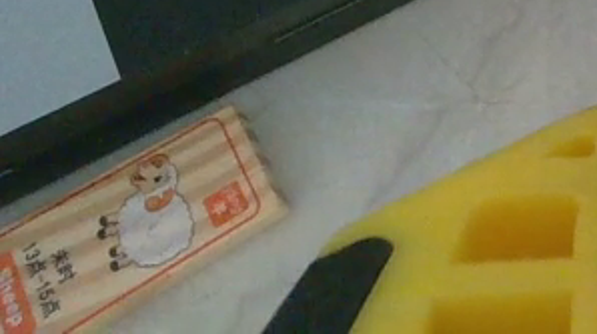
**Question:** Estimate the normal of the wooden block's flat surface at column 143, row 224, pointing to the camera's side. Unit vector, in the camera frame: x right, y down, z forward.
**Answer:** [-0.18, -0.12, -0.98]

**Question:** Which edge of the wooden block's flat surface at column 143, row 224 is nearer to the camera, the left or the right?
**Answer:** the right edge

